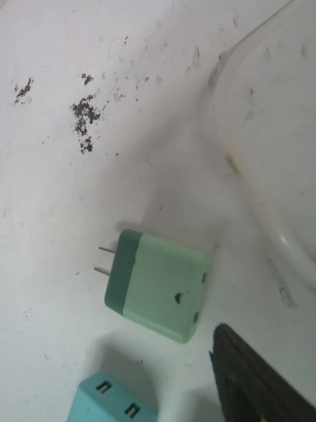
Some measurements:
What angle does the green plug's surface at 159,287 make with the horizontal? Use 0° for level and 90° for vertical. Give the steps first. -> Normal (right, down, forward): x=-0.29, y=-0.14, z=-0.95
Up: x=-0.33, y=-0.15, z=-0.93
Result: 3°
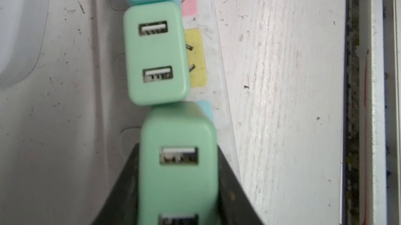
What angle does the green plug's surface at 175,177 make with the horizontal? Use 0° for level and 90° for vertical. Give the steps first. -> Normal (right, down, forward): x=0.08, y=0.17, z=-0.98
Up: x=0.08, y=0.16, z=-0.98
Result: 0°
